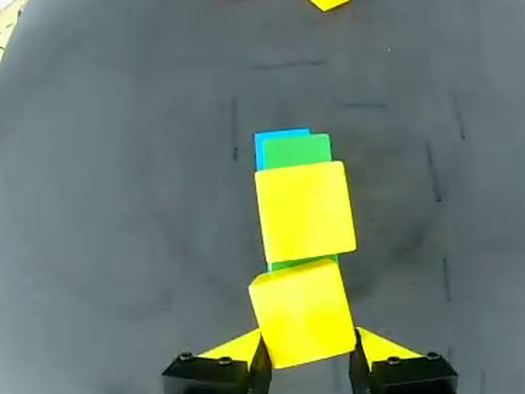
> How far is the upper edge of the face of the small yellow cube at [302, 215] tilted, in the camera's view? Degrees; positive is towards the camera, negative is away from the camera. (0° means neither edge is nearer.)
-5
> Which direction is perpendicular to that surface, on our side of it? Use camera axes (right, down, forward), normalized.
[-0.09, -0.14, -0.99]
